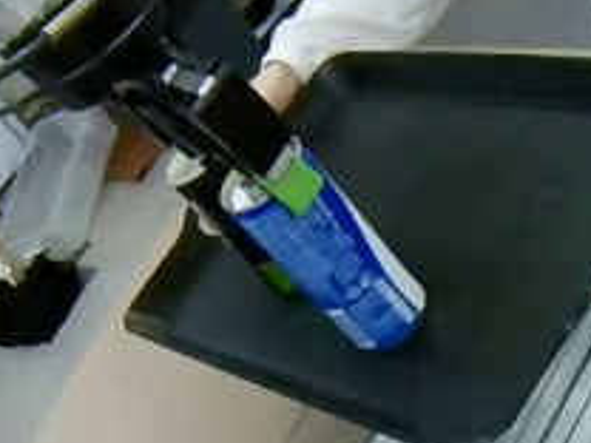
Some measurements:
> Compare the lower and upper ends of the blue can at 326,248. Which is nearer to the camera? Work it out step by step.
Ends: upper 246,159; lower 409,335
Axis, lower to upper (right, down, forward): [-0.55, -0.58, -0.60]
Result: Upper
